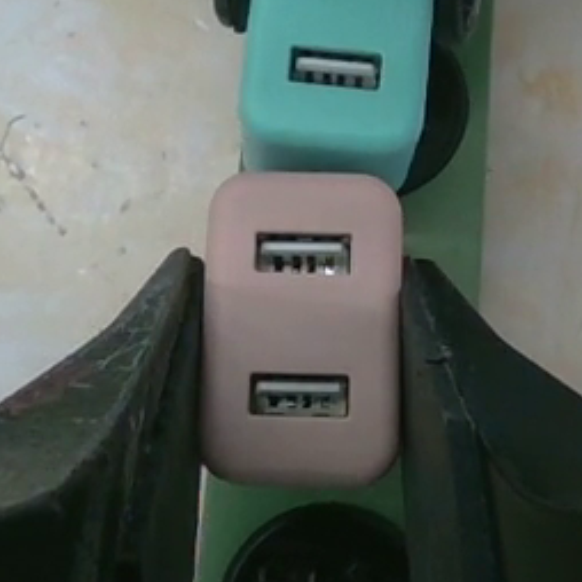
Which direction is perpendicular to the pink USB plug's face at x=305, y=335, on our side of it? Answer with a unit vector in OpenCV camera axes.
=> [-0.01, -0.06, -1.00]
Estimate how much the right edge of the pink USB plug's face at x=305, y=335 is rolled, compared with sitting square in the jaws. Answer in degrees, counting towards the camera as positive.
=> -1
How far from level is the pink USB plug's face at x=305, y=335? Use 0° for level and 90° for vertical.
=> 3°
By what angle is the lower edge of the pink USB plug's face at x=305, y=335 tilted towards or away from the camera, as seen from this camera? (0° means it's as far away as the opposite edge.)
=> towards by 1°
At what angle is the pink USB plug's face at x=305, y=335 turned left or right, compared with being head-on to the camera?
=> 0°
